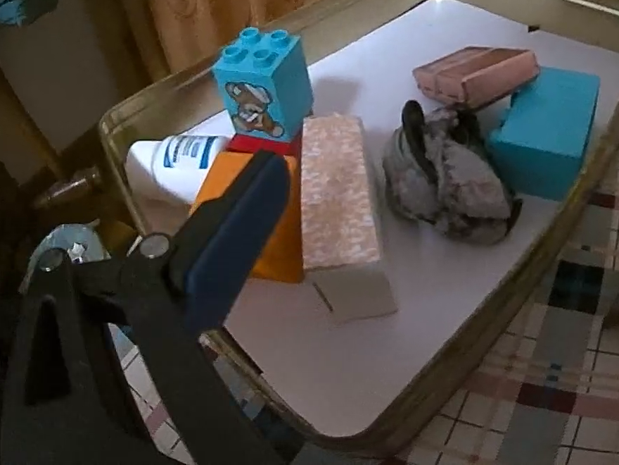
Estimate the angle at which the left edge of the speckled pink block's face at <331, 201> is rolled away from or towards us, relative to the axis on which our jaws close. away by 1°
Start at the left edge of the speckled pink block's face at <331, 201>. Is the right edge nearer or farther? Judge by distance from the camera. nearer
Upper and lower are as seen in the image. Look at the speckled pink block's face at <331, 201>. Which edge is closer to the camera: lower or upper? lower
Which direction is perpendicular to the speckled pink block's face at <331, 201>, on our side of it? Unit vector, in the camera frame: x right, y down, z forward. x=-0.25, y=-0.56, z=-0.79
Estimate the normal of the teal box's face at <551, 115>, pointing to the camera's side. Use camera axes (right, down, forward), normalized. x=-0.29, y=-0.54, z=-0.79
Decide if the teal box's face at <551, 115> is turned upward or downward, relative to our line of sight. up
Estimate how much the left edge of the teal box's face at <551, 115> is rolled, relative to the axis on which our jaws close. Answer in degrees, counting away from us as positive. 3
